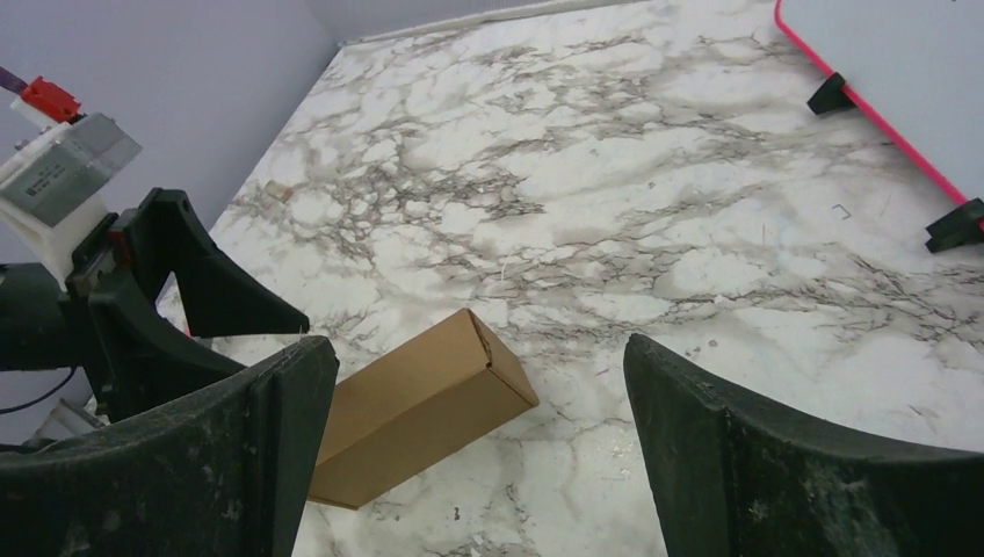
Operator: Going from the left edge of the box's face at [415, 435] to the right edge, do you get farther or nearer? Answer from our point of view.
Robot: farther
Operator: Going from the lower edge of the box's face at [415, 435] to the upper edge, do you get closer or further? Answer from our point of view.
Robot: closer
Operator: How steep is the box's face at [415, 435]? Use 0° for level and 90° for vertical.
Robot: 89°
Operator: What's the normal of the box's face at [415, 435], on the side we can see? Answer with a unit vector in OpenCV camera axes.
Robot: x=0.34, y=0.69, z=-0.64
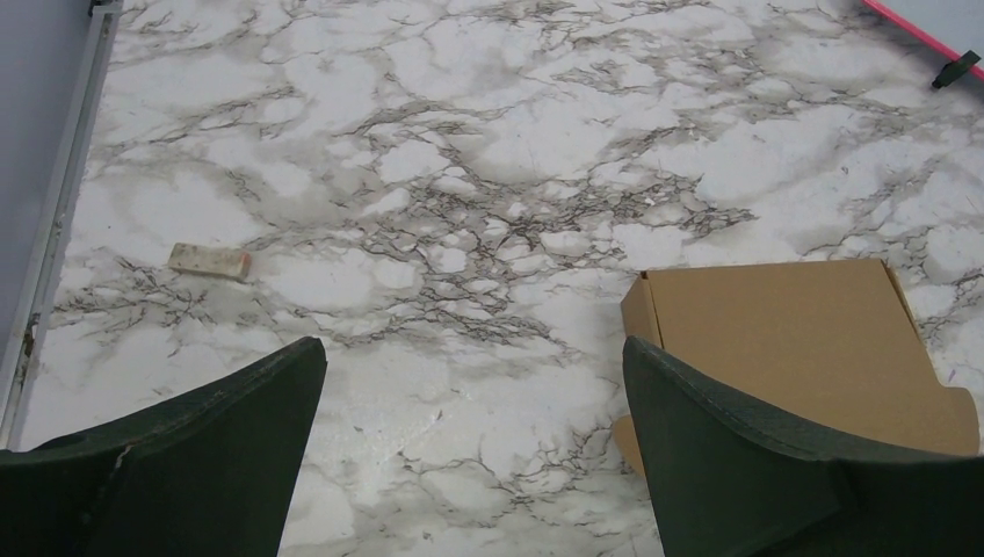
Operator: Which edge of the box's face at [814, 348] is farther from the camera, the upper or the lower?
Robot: upper
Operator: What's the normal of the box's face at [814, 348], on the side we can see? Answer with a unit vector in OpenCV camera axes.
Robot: x=0.04, y=-0.40, z=-0.92
